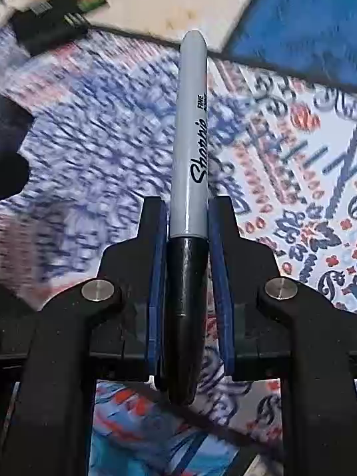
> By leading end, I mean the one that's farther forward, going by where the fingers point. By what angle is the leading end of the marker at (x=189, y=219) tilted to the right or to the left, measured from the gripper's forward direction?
3 degrees to the right
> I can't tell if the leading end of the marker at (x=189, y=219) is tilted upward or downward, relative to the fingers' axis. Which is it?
upward
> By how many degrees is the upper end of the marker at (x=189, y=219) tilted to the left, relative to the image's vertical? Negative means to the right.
-2
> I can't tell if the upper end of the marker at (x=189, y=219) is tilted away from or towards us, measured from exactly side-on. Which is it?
away from us
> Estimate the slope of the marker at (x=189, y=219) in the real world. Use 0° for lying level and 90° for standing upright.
6 degrees
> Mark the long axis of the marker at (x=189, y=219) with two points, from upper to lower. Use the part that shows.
(x=194, y=30) and (x=182, y=404)
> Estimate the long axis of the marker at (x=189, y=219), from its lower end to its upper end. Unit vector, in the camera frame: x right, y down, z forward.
(0.04, -0.92, 0.39)
